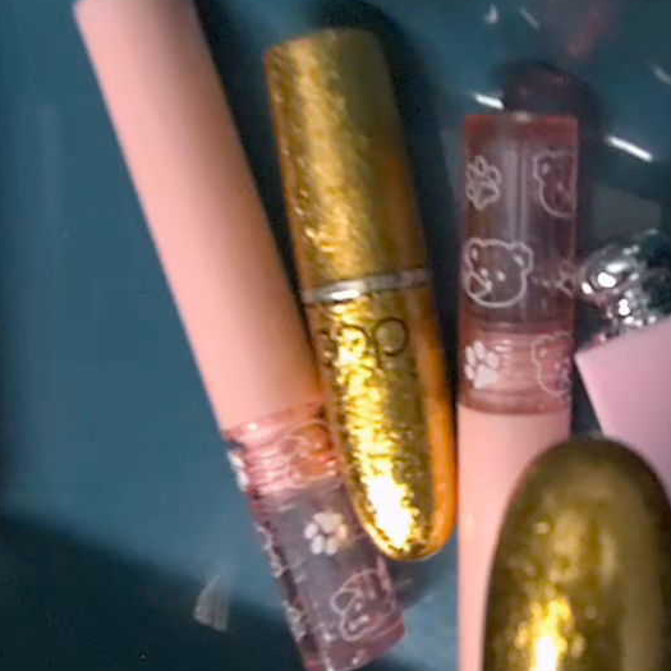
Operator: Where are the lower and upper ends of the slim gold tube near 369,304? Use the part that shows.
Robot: 422,558 and 313,32
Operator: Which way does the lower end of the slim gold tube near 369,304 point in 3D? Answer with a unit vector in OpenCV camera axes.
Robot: [0.21, 0.98, 0.00]
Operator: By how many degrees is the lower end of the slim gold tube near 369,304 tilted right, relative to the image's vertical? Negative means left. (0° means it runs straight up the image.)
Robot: 12
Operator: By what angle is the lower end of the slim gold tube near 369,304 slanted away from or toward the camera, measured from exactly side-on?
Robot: toward the camera by 1 deg
